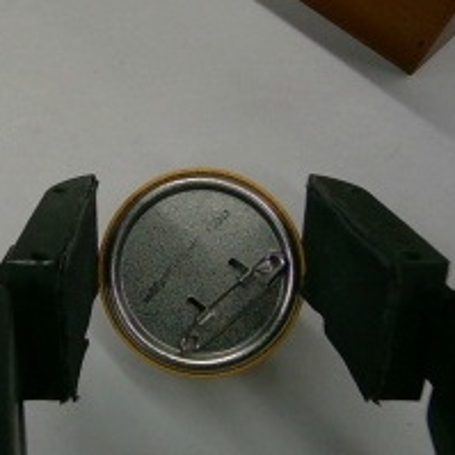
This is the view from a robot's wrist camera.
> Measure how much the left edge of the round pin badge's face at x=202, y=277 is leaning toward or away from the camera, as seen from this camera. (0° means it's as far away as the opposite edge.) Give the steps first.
Normal (right, down, forward): [0.05, -0.18, -0.98]
Result: 0 degrees
